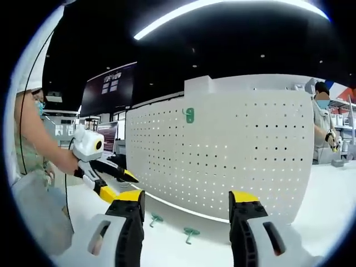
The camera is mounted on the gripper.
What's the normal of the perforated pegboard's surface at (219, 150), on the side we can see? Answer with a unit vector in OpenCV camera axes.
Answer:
[-0.58, -0.01, -0.81]
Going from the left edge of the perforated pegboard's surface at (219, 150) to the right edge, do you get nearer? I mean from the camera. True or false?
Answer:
true
